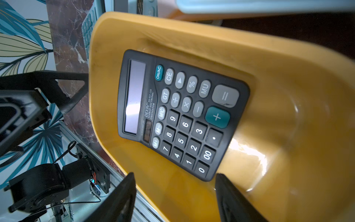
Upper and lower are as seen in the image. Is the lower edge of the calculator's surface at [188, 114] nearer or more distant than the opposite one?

More distant.

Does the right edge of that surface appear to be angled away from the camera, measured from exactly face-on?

No.

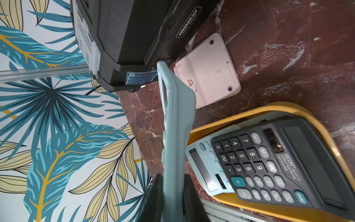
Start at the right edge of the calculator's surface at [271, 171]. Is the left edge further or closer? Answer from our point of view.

Further.

